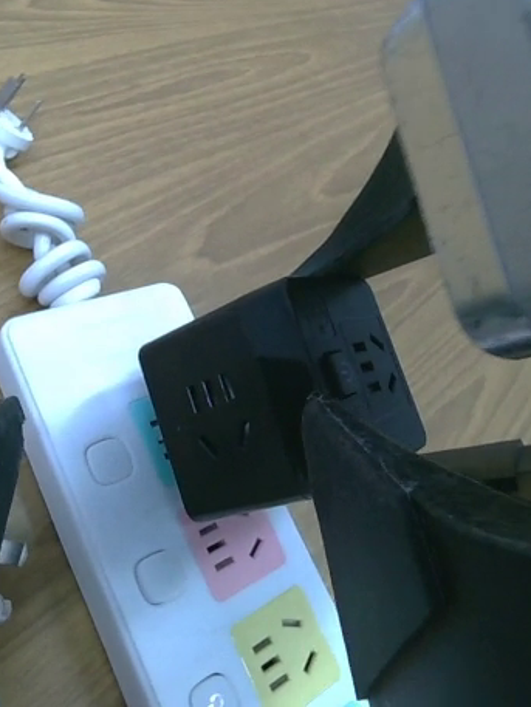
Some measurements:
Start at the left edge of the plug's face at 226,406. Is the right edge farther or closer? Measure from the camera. Closer
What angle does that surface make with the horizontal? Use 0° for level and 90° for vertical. 69°
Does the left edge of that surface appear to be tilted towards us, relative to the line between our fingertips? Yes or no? No
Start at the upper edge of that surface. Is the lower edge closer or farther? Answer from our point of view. Farther
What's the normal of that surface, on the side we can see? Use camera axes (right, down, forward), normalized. x=-0.49, y=0.11, z=-0.86
